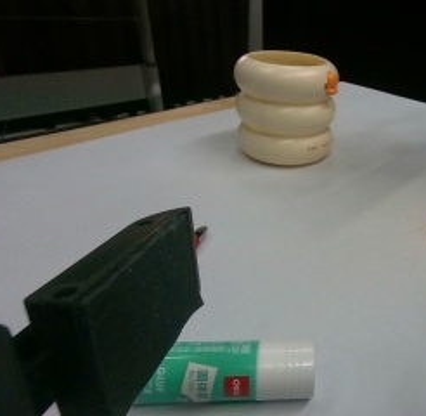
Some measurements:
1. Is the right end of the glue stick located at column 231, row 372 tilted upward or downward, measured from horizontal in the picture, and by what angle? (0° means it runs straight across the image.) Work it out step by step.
Ends: right column 314, row 370; left column 138, row 374
Result: Up by 1 deg.
